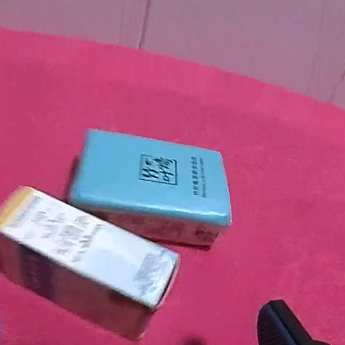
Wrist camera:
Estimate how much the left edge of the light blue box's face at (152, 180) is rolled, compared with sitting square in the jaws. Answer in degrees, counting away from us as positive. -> -8
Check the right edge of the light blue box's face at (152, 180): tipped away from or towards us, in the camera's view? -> away
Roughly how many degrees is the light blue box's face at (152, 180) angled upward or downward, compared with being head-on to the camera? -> 43° up
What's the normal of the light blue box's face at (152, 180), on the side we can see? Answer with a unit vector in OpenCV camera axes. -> x=0.23, y=-0.68, z=-0.70
